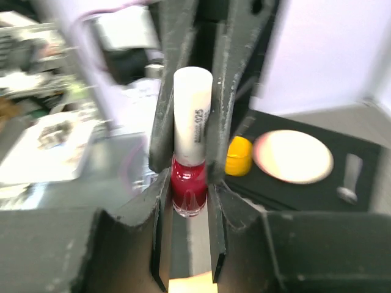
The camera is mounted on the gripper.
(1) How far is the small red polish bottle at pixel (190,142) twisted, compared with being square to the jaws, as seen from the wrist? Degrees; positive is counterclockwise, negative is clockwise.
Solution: -2
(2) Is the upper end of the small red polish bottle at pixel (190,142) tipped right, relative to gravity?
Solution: yes
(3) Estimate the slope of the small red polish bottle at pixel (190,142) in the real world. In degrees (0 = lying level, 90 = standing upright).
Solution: 80°
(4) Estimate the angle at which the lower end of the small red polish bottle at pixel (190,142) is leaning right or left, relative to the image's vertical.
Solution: left by 1°
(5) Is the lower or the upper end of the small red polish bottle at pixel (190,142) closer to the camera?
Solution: the upper end
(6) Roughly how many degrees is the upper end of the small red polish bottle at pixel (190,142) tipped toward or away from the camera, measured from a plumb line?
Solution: toward the camera by 2°
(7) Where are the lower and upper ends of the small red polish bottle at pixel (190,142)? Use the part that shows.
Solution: (188,217) and (191,66)
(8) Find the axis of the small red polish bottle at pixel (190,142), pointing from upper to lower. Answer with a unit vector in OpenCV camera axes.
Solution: x=-0.03, y=0.72, z=0.69
